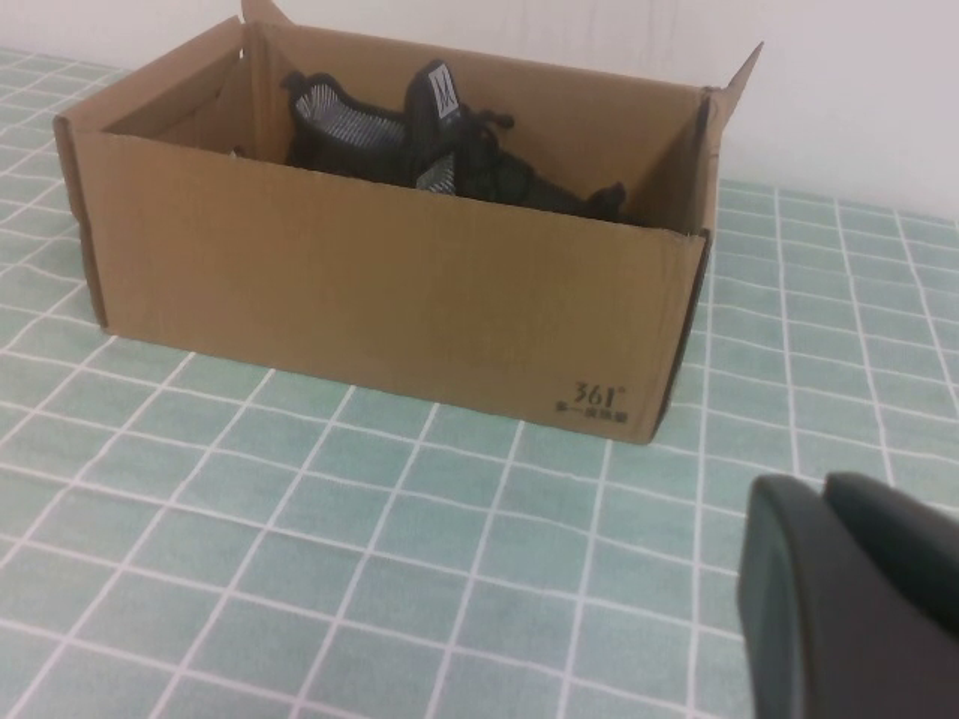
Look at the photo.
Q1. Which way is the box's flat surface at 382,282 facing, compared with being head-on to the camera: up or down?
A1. Down

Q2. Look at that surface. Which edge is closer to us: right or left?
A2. Right

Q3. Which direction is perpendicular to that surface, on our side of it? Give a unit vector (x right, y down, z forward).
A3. [-0.24, 0.59, -0.77]

